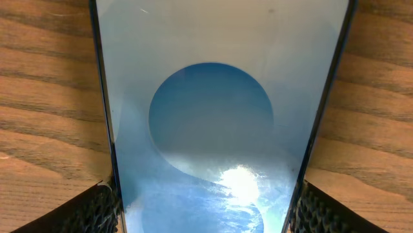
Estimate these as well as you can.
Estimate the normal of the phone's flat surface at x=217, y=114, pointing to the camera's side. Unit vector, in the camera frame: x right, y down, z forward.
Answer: (-0.01, 0.35, -0.94)
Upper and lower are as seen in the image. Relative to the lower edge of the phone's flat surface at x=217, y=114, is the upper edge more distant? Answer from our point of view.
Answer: No
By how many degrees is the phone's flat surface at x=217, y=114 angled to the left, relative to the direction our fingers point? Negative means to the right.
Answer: 0
